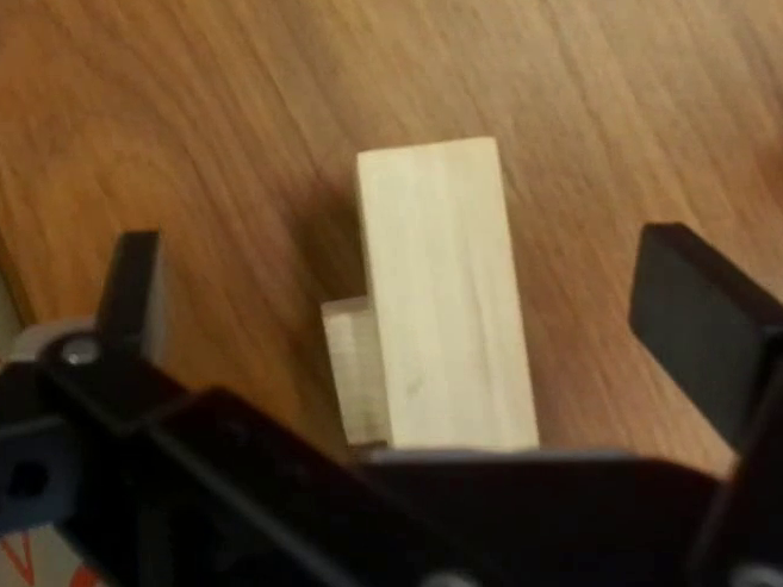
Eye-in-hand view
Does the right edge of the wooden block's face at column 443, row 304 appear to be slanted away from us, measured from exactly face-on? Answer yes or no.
yes
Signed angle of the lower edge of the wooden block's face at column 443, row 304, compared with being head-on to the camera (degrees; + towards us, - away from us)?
-3
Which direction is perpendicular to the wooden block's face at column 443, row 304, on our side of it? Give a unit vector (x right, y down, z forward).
[0.12, 0.04, -0.99]
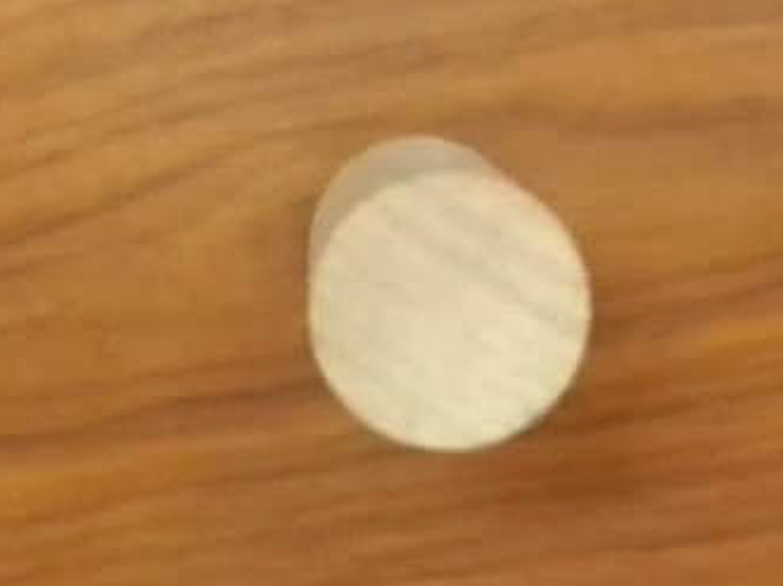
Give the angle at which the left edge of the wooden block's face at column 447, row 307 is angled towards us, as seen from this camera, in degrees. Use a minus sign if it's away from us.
-5
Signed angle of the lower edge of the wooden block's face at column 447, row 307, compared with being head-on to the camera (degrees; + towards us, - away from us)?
-5
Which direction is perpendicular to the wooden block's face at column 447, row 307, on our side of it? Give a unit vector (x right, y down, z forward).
[-0.13, 0.08, -0.99]
